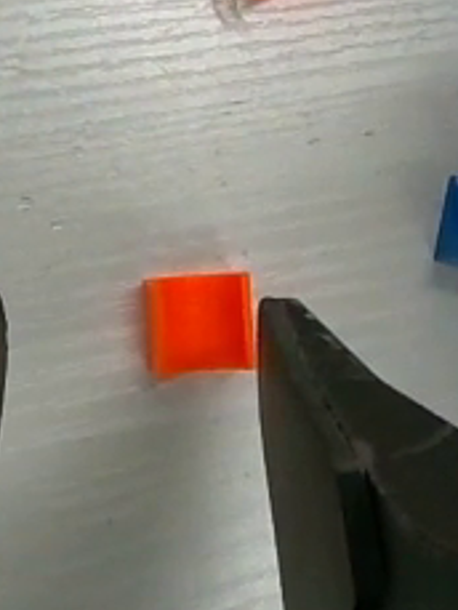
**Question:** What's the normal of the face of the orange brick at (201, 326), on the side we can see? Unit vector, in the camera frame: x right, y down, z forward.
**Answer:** (0.17, -0.05, -0.98)

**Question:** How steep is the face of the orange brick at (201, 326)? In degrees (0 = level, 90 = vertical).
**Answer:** 5 degrees

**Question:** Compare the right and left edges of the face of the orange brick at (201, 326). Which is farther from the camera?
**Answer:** right

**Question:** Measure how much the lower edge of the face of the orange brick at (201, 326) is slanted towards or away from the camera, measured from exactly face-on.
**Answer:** 2 degrees towards

